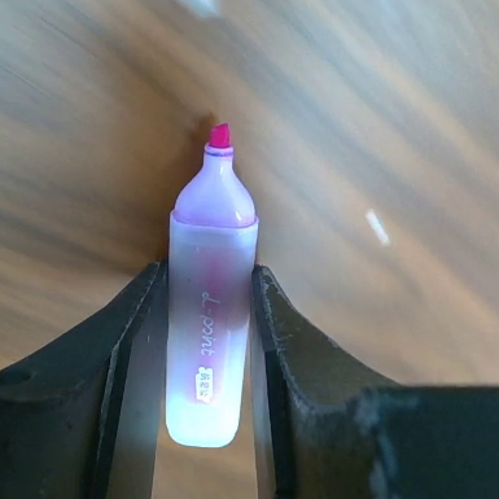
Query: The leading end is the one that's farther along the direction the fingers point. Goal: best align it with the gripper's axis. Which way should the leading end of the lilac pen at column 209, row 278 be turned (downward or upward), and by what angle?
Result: turn it 62 degrees down
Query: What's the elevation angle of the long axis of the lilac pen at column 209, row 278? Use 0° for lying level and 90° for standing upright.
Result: 5 degrees
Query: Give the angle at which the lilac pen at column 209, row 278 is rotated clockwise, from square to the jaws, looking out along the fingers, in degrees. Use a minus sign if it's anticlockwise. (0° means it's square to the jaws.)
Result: 3
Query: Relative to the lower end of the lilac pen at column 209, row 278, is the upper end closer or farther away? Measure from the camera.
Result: closer
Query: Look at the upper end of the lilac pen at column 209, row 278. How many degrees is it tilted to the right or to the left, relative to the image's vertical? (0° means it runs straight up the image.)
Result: 3 degrees right
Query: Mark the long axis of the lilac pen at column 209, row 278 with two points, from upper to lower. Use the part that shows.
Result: column 216, row 124 and column 202, row 446
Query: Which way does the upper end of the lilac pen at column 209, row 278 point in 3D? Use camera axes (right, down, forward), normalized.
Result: [0.07, -0.89, -0.45]
